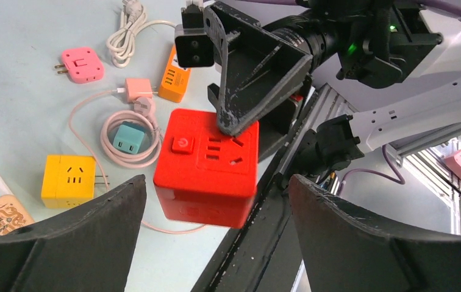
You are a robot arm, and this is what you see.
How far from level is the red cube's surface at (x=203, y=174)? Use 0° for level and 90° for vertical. 21°
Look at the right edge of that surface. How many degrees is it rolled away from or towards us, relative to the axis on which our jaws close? away by 3°
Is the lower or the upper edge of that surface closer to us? lower
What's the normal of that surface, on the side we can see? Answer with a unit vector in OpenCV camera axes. (0.08, -0.54, -0.84)
